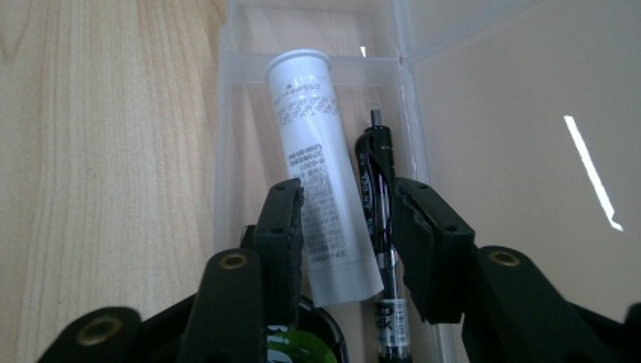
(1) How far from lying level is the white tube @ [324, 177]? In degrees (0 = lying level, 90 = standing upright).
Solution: 4 degrees
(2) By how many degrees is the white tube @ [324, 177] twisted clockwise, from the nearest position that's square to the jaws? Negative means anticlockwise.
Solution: -15
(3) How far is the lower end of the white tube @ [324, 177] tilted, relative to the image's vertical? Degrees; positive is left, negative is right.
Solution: -14
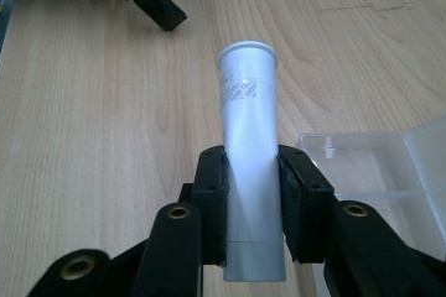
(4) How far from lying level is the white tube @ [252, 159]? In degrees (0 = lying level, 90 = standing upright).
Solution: 13 degrees
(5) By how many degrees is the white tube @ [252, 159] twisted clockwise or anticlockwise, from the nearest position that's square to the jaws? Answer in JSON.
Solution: {"direction": "anticlockwise", "degrees": 2}
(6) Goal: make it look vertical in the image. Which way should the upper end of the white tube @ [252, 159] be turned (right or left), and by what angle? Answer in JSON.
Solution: {"turn": "right", "degrees": 3}
